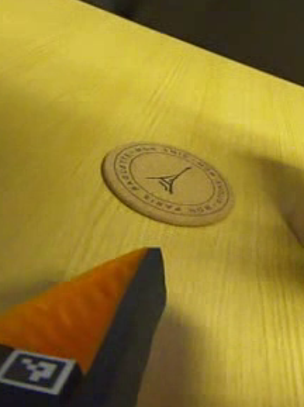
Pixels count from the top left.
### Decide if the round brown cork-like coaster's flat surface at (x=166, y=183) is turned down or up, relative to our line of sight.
Up

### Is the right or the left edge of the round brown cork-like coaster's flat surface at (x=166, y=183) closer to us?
Left

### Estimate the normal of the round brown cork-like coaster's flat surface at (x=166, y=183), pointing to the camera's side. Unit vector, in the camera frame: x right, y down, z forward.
(0.31, -0.70, -0.65)

